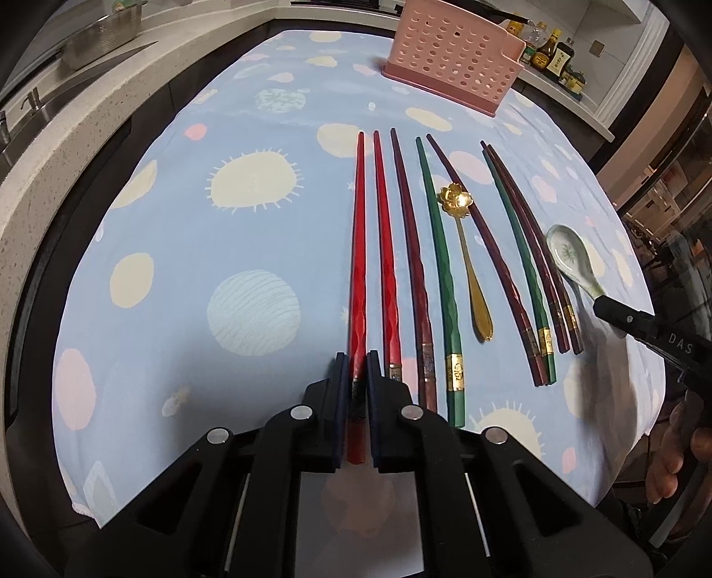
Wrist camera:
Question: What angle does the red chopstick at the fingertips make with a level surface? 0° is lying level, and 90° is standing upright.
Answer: 2°

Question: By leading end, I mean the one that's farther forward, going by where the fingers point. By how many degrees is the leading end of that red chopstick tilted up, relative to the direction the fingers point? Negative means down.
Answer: 47

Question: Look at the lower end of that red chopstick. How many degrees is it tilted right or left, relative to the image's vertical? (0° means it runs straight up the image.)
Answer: 1° left

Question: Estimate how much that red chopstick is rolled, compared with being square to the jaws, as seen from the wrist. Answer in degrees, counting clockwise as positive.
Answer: 1

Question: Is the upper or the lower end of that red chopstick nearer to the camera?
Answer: Lower

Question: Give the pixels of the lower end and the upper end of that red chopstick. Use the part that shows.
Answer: column 356, row 463 and column 360, row 131

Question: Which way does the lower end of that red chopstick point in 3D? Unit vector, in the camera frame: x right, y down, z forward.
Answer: x=-0.01, y=0.89, z=-0.46

